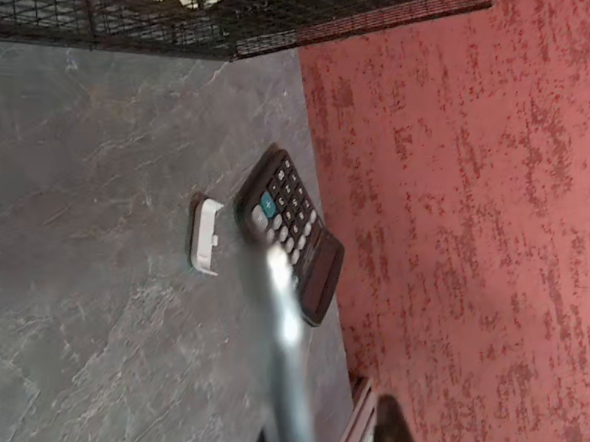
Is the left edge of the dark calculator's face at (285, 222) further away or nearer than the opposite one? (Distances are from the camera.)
Nearer
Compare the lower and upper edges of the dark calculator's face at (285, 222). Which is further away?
The upper edge
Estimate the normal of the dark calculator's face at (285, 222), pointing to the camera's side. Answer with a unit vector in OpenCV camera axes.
(0.83, -0.21, -0.51)
